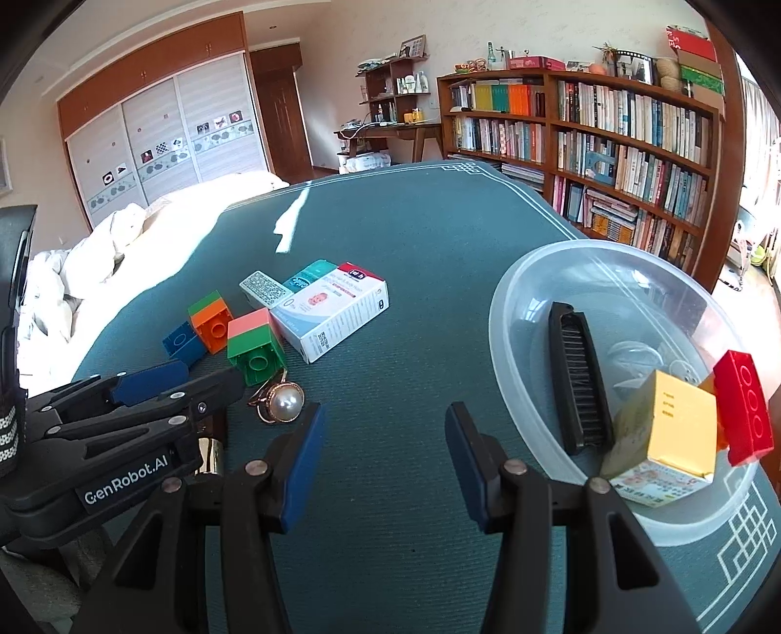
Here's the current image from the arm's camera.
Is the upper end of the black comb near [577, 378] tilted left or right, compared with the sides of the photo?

left

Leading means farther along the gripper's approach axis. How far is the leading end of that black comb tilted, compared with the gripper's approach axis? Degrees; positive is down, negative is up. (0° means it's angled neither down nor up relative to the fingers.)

-34

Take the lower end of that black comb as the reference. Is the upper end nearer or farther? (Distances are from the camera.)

farther

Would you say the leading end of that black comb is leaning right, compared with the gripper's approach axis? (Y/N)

Y

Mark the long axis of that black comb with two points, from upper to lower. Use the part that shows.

[558, 301] and [588, 457]

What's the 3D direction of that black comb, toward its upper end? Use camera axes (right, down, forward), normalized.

(0.18, -0.70, 0.69)

